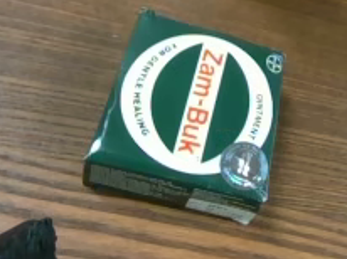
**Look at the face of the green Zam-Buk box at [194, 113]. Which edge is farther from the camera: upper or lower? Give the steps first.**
Normal (right, down, forward): [0.13, -0.39, -0.91]
Result: upper

